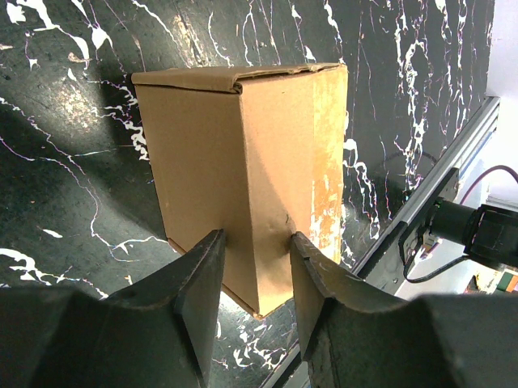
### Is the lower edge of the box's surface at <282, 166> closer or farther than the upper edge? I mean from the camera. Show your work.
Normal (right, down, forward): (0.63, 0.29, -0.72)
Result: Farther.

